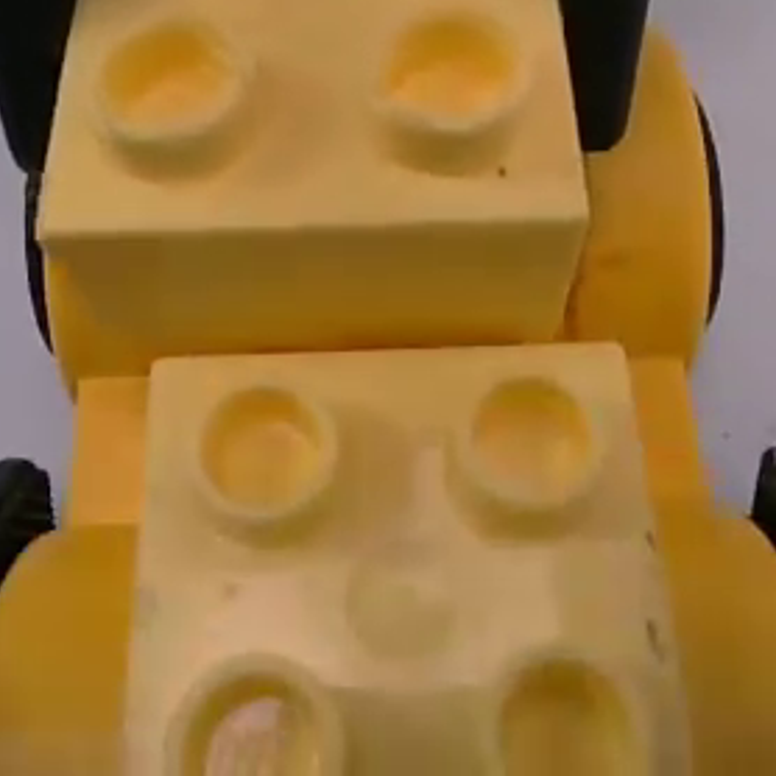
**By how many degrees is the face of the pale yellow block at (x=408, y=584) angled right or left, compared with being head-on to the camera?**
right by 2 degrees

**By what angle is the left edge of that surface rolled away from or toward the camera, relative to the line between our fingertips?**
toward by 1 degree

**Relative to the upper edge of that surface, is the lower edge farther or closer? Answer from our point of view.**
closer

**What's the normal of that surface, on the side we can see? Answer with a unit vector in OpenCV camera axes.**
x=0.01, y=-0.35, z=-0.94

